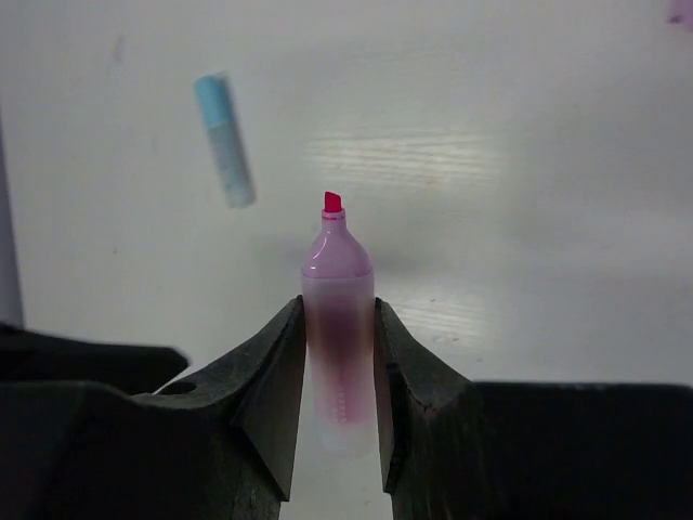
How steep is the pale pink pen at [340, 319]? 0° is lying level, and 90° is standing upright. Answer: 12°
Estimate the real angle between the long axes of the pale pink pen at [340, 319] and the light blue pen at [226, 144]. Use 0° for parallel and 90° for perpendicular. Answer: 20°
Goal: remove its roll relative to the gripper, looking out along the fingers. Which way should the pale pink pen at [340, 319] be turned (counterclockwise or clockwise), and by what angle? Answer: Turn it 3° clockwise
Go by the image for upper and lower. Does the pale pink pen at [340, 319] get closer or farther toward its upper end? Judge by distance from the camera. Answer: Closer
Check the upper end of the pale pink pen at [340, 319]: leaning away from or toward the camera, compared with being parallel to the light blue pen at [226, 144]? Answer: Toward the camera
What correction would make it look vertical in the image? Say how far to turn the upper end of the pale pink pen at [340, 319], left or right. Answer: Turn it 4° right
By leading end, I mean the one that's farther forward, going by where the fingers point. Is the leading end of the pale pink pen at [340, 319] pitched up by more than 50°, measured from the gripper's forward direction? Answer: Yes
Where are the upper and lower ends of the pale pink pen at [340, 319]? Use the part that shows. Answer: [331, 191] and [349, 456]
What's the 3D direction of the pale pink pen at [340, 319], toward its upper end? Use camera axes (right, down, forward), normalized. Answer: [-0.05, -0.93, -0.37]
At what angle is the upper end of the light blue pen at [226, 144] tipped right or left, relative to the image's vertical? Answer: 16° left
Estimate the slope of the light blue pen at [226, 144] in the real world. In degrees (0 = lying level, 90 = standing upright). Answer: 3°
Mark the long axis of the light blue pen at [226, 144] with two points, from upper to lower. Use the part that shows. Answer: [207, 75] and [244, 207]
